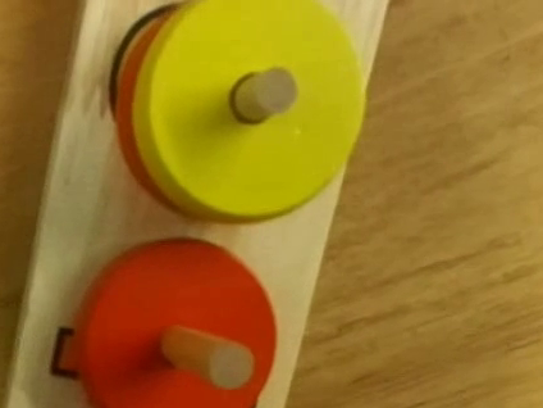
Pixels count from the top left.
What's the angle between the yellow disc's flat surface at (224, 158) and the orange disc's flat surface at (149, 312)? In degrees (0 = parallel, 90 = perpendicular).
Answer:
3 deg
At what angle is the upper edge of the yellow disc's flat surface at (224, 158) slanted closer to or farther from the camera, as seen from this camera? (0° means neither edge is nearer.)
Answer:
6 deg farther from the camera
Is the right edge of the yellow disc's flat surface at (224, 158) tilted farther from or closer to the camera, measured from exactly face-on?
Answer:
Farther from the camera
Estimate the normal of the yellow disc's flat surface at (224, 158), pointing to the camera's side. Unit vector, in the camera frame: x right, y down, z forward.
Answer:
x=0.33, y=-0.05, z=-0.94
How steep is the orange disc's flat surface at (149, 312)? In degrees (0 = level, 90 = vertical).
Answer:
3 deg
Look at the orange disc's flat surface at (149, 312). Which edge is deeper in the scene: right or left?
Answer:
The right edge
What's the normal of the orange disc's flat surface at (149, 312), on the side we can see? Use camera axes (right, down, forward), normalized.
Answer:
x=0.37, y=-0.08, z=-0.93
